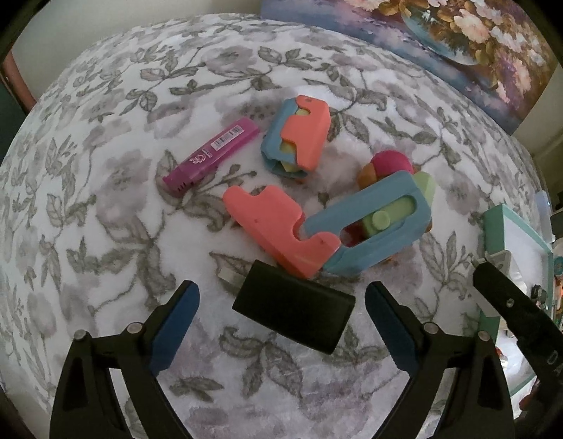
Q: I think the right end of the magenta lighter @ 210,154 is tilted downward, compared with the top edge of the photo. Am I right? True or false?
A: false
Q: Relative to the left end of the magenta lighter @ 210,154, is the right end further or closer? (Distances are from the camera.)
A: further
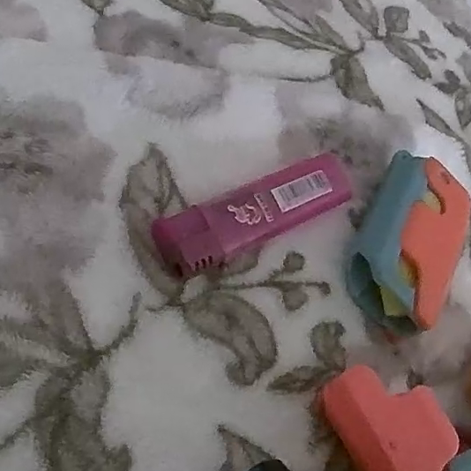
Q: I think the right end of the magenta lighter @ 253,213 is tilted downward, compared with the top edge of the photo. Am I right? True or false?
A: false
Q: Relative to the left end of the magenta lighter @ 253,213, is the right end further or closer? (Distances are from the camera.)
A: further
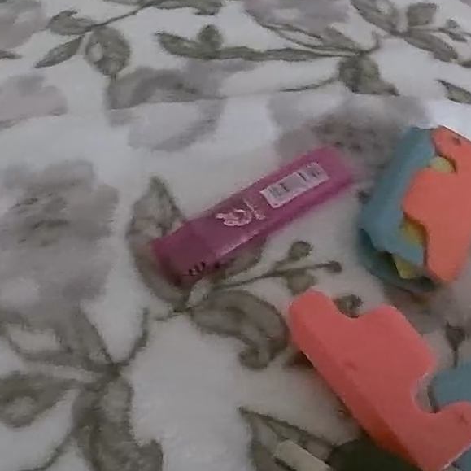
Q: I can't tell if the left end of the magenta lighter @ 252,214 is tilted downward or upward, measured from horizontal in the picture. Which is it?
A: downward
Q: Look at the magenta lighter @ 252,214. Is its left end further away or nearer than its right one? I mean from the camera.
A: nearer
